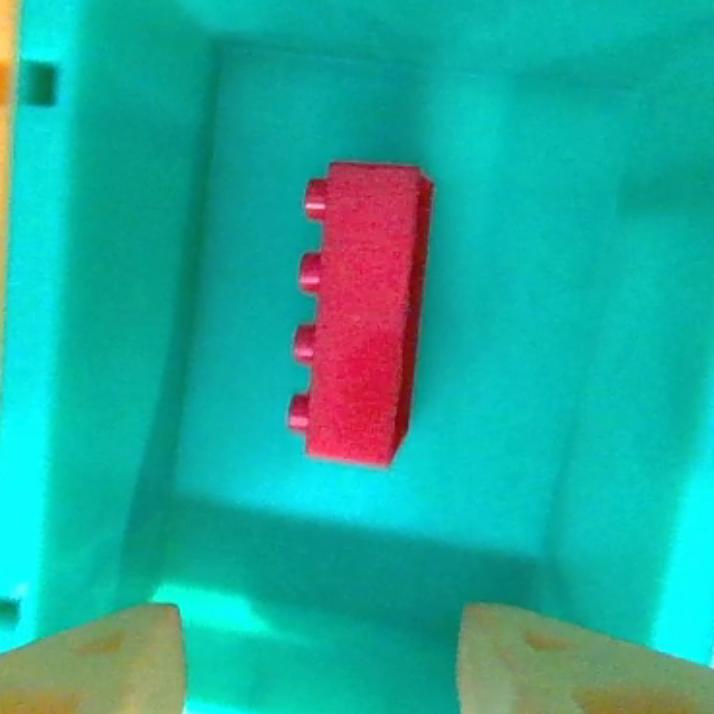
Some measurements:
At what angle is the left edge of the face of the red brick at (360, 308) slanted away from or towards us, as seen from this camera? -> Away by 5 degrees
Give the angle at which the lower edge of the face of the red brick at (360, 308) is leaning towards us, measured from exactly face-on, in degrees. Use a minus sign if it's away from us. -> -6
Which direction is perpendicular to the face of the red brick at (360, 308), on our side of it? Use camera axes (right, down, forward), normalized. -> (-0.08, 0.17, -0.98)
